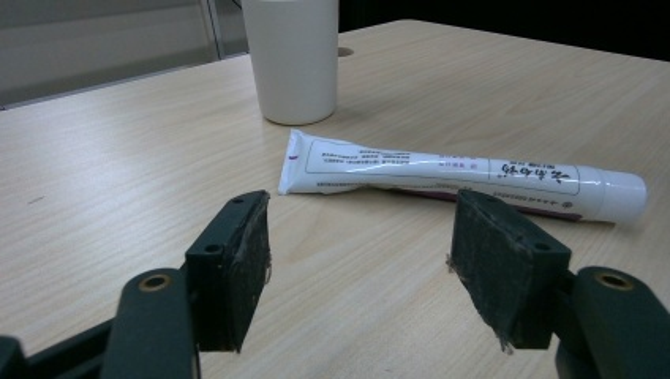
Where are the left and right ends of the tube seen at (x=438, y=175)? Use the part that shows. (x=281, y=159) and (x=647, y=197)
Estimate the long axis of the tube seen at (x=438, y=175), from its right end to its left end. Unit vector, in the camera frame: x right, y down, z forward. x=-0.96, y=-0.12, z=0.24
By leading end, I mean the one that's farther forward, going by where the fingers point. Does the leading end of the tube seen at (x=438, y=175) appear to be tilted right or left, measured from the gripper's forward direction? Left
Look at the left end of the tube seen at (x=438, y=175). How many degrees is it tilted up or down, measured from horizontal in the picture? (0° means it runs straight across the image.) 6 degrees up
